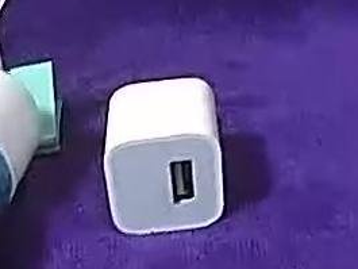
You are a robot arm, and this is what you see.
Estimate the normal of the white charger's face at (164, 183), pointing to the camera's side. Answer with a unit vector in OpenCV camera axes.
(0.05, 0.42, -0.91)

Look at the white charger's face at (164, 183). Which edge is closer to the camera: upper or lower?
The upper edge.

